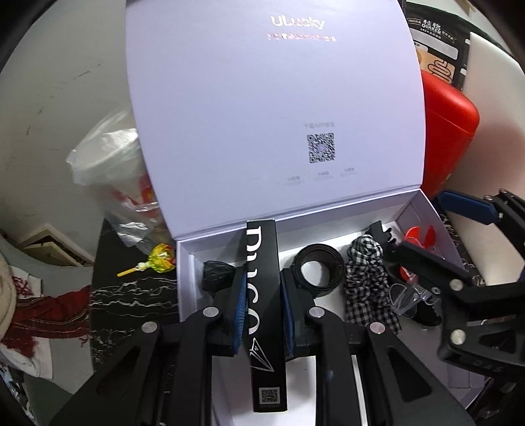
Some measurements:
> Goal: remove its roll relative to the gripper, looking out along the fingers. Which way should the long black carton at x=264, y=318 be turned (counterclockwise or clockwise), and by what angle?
Turn it CW by 4 degrees
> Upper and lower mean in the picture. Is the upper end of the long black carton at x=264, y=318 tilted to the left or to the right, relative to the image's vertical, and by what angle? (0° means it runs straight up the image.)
Left by 3 degrees
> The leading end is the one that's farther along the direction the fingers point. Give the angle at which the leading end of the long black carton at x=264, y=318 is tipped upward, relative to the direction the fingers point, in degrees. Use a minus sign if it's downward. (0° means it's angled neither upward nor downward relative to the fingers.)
47
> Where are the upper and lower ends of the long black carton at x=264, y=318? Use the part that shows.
x=259, y=220 and x=270, y=412
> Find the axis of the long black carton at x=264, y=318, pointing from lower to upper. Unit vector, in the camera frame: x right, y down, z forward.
(-0.05, -0.86, 0.51)
